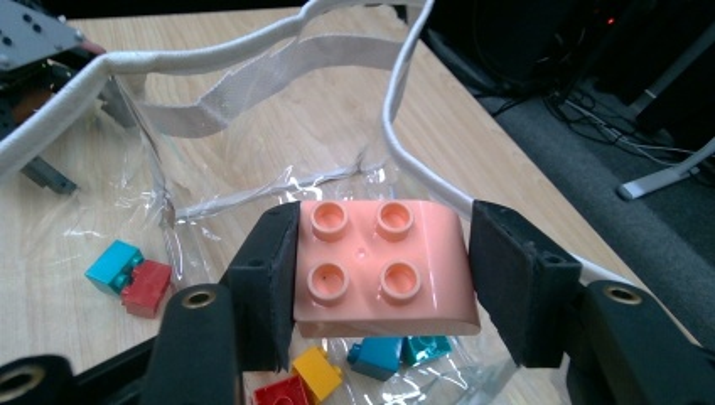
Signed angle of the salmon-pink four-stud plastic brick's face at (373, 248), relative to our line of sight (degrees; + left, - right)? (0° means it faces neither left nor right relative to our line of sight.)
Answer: -3
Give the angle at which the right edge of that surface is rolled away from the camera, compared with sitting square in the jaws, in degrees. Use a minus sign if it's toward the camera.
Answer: 0
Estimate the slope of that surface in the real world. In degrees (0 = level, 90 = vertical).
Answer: 11°
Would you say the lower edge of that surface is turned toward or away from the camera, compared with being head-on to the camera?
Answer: toward
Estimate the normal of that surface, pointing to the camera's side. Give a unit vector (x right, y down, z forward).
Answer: [0.01, -0.58, -0.81]
